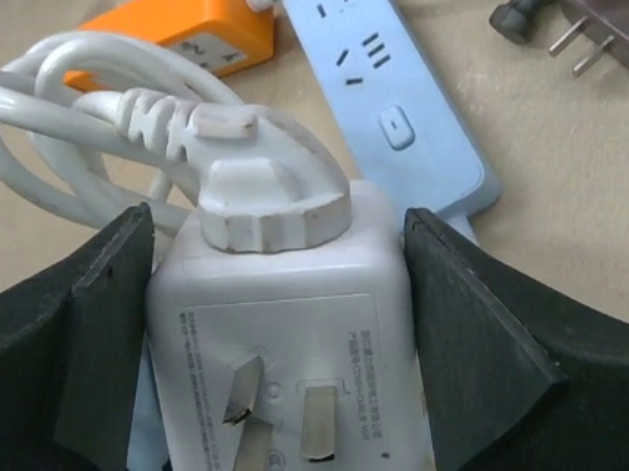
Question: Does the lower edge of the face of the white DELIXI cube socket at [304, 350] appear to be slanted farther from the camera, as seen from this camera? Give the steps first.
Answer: Normal (right, down, forward): (-0.03, 0.39, -0.92)
Result: Yes.

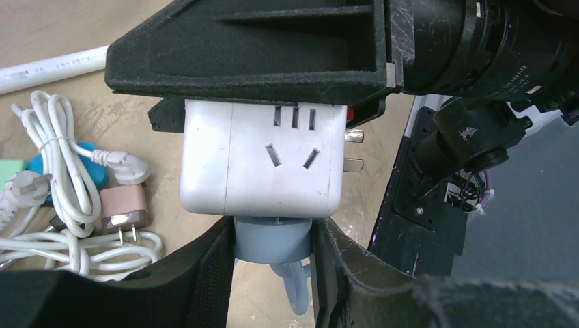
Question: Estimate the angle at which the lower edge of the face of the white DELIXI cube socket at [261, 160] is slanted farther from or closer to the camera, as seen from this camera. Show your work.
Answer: Normal (right, down, forward): (0.12, 0.03, -0.99)
Result: 1 degree farther from the camera.

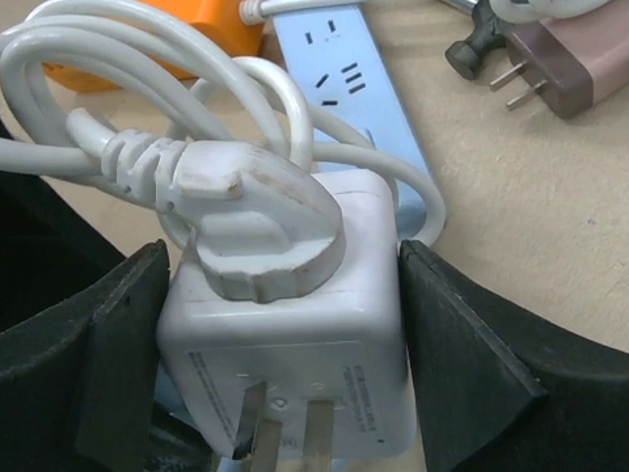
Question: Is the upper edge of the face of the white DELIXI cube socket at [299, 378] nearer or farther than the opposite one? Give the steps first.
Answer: Normal (right, down, forward): (-0.04, 0.63, -0.77)
Result: Nearer.

